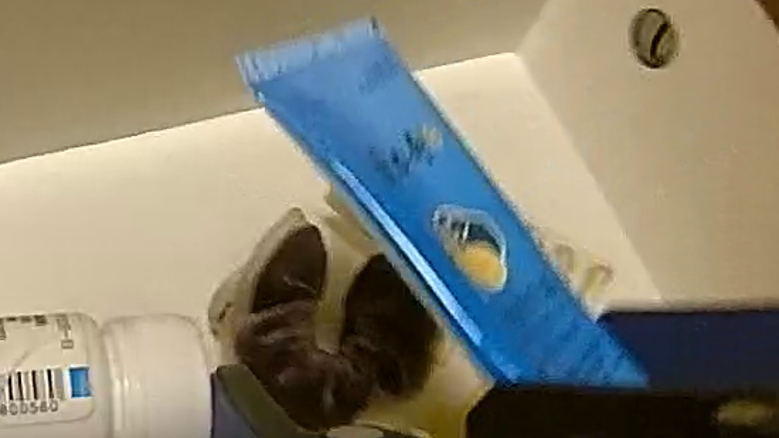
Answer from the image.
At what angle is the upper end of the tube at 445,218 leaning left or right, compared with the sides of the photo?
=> left by 39°
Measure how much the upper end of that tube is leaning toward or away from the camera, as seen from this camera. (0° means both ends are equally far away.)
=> away from the camera by 4°
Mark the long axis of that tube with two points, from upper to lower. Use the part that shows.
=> 277,20 and 603,420
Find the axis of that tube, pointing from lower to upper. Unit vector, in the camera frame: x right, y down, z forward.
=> (-0.64, -0.77, 0.09)
